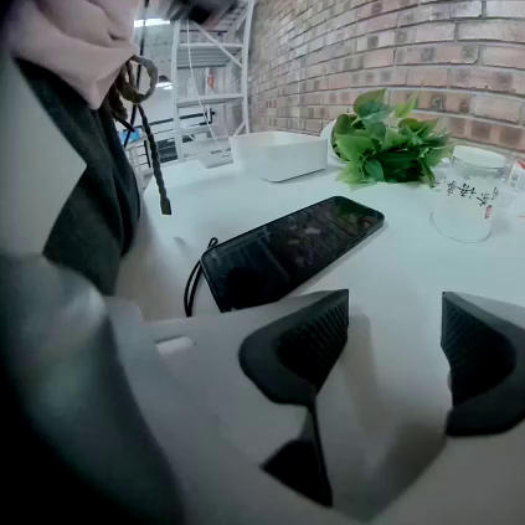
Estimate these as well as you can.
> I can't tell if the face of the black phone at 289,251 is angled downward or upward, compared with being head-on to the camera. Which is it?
Up.
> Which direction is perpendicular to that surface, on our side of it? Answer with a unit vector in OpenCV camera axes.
[-0.31, -0.67, -0.67]
